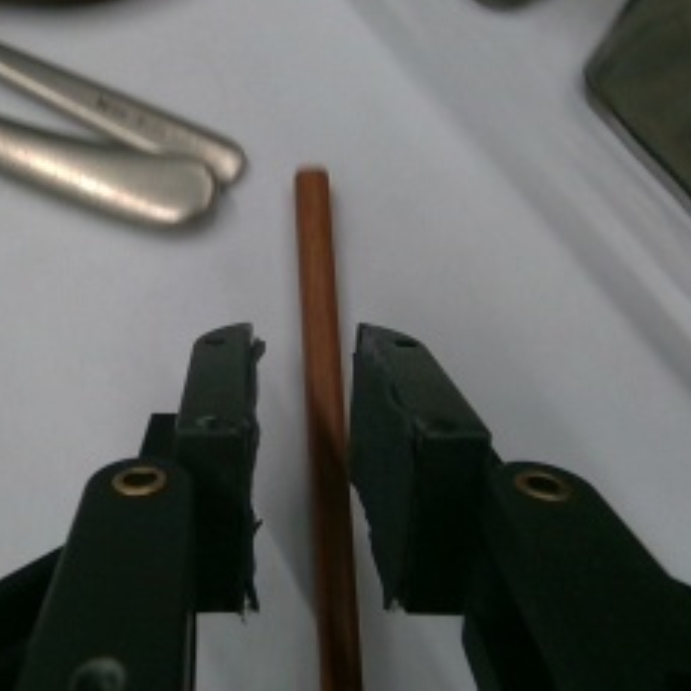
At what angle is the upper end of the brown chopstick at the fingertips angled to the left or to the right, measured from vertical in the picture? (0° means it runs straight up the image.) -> Left by 4°.
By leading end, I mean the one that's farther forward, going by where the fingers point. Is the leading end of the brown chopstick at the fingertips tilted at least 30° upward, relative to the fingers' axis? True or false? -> True.
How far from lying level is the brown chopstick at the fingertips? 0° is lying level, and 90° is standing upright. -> 1°.
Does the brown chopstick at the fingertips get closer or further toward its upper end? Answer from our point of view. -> Further.
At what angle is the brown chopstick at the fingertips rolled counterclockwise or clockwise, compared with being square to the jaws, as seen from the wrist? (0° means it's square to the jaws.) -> CCW by 1°.
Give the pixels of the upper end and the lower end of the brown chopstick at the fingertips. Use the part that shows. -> (309, 167) and (343, 689)
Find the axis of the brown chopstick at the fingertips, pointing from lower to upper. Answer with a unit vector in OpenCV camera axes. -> x=-0.07, y=-0.93, z=0.37
